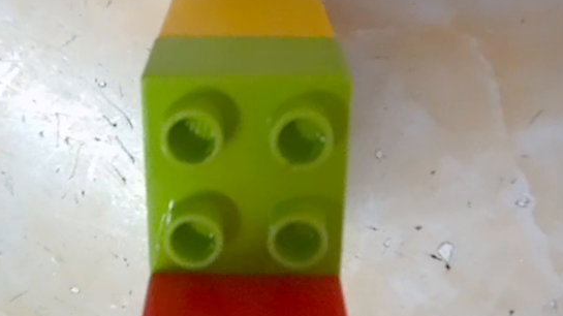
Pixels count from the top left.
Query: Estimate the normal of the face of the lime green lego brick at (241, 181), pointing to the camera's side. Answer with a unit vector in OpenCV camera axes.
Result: (0.08, 0.38, -0.92)
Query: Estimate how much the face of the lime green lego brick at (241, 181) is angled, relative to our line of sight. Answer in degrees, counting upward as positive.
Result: -24
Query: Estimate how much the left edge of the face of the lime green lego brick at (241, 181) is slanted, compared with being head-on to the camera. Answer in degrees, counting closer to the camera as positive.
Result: 1
